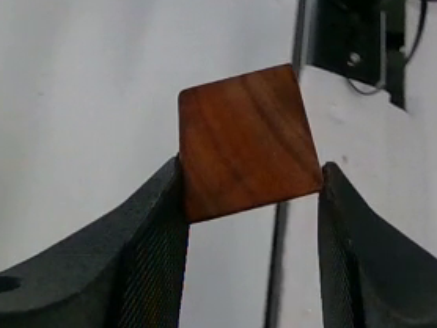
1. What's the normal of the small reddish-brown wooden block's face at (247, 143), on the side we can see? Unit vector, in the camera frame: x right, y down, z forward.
(-0.23, -0.63, -0.74)
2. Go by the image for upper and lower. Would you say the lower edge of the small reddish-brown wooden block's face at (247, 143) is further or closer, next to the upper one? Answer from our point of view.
Closer.
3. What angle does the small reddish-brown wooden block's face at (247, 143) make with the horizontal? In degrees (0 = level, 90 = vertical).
37 deg.
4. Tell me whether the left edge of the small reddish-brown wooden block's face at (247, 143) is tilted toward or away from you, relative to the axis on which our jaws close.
Away.
